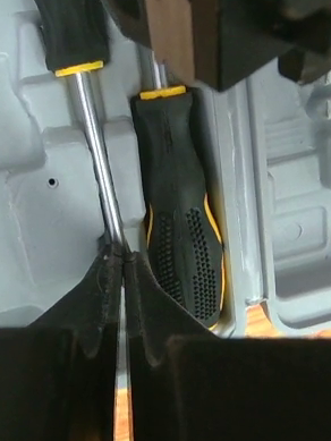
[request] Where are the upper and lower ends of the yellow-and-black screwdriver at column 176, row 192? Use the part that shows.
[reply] column 151, row 54 and column 200, row 329
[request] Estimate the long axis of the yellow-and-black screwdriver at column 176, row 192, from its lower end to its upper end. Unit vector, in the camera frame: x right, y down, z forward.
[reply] (-0.17, -0.96, -0.20)
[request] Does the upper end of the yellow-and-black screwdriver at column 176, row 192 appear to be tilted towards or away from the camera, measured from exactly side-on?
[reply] towards the camera
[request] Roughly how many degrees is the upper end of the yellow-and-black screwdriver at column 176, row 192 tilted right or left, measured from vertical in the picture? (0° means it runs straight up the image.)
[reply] left by 10°
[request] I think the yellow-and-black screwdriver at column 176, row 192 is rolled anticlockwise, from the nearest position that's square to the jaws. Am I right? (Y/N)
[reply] Y
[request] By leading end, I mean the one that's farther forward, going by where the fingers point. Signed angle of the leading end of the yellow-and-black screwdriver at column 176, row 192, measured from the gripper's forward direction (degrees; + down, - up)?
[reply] -49
